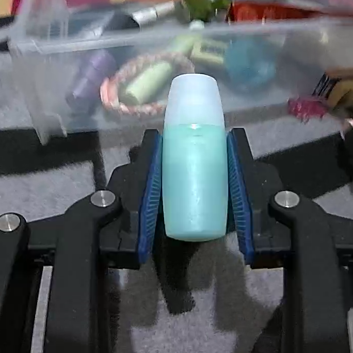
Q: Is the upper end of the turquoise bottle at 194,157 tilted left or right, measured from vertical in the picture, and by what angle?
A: left by 2°
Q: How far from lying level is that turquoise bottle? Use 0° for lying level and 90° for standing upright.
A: 11°
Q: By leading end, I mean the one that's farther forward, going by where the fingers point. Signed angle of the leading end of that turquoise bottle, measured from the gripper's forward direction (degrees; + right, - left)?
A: -2
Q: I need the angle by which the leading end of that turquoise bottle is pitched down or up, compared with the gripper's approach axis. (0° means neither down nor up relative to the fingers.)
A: up by 34°
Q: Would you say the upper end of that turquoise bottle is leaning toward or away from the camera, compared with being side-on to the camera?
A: away from the camera
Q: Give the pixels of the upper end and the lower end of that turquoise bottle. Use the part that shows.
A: 192,73 and 197,241
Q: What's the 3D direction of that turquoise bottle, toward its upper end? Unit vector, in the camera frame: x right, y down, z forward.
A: [0.00, -0.94, 0.33]
